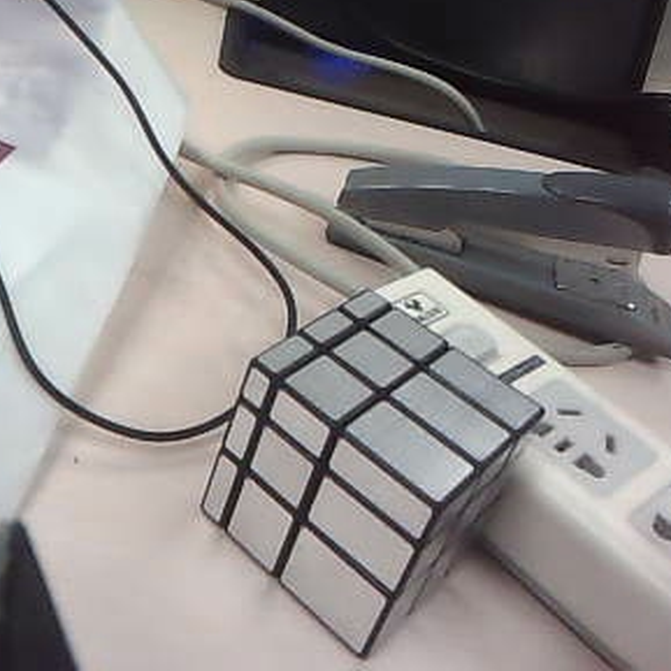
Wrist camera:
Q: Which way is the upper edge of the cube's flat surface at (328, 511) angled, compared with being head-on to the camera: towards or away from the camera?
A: Towards the camera.
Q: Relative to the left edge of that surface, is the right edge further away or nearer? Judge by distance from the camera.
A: Nearer.
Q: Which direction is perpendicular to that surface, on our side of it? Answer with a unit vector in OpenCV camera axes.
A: [-0.54, 0.37, -0.75]
